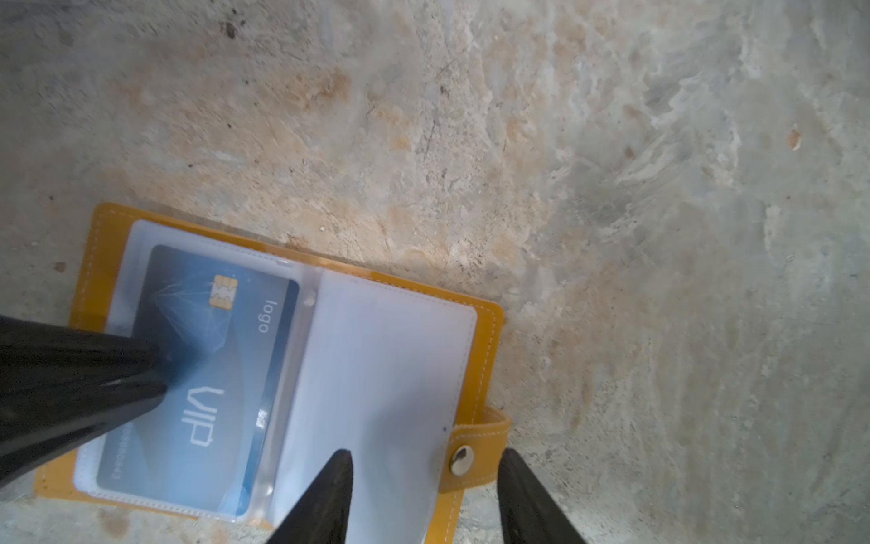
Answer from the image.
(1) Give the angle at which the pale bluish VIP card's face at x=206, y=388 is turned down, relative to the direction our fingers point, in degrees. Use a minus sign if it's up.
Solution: -25
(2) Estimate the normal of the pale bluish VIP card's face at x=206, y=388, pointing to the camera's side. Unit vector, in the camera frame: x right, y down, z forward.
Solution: (0.16, -0.03, -0.99)
